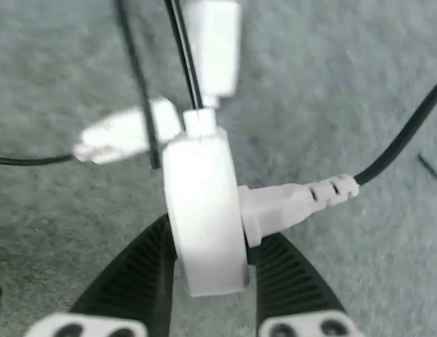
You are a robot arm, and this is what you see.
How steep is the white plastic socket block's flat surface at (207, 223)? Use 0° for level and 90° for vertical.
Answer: 21 degrees
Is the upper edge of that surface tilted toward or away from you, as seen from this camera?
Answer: toward
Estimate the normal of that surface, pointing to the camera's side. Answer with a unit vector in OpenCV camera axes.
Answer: [0.01, 0.10, -1.00]
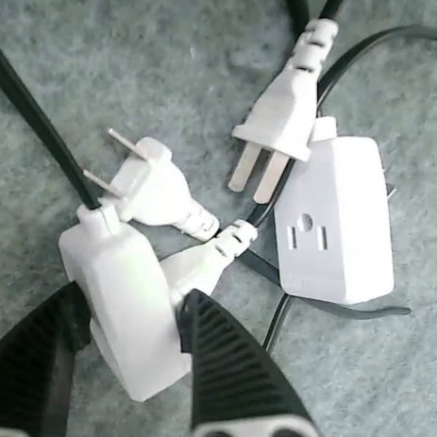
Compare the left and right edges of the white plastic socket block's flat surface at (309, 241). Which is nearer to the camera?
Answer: right
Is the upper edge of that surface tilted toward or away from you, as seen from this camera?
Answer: toward
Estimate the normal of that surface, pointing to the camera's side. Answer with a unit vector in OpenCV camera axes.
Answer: [-0.60, 0.27, -0.76]
